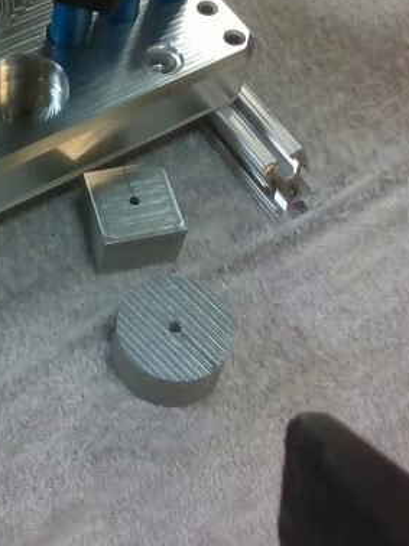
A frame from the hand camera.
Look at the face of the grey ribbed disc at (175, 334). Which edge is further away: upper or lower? The upper edge
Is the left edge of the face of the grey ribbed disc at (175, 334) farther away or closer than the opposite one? Closer
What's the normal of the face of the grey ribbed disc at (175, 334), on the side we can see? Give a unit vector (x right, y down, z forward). [0.16, -0.47, -0.87]
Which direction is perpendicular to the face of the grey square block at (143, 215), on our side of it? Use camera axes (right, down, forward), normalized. [0.19, -0.47, -0.86]
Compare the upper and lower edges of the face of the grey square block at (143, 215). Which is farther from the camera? The upper edge
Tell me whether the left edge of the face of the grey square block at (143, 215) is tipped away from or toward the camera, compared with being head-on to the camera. Toward the camera
